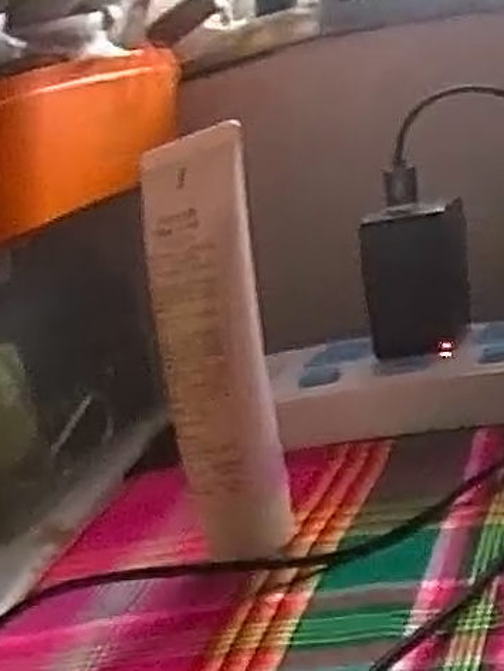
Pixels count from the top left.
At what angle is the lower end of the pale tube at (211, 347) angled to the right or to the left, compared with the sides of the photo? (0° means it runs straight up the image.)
to the right by 9 degrees

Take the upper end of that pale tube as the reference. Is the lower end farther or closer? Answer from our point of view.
farther

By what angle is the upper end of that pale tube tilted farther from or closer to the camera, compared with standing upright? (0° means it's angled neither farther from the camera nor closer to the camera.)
farther from the camera by 3 degrees

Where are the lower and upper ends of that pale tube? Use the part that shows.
(255, 561) and (191, 132)

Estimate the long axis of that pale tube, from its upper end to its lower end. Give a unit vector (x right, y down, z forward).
x=0.21, y=0.97, z=0.15

